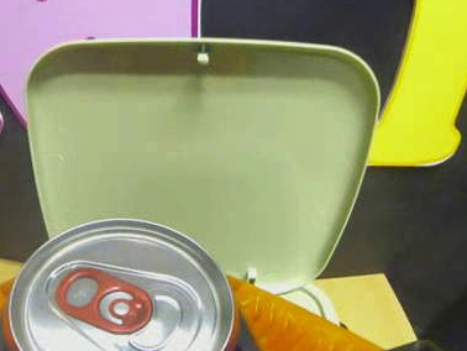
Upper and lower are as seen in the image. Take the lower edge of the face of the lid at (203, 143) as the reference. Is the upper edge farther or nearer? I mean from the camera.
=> nearer
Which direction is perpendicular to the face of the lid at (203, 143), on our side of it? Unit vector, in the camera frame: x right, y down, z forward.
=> x=0.05, y=0.53, z=-0.85
